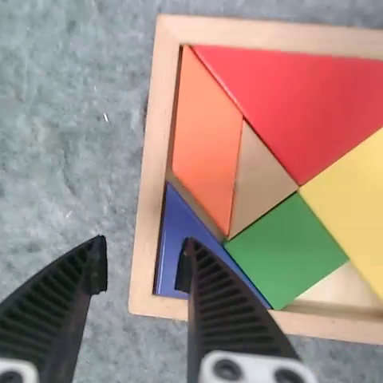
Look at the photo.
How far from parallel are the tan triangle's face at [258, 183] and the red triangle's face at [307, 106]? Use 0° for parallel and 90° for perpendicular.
2 degrees
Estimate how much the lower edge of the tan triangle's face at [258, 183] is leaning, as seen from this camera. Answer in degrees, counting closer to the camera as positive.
-8
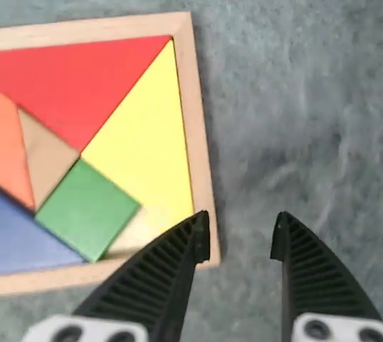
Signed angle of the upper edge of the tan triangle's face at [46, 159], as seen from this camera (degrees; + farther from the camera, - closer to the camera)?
-3
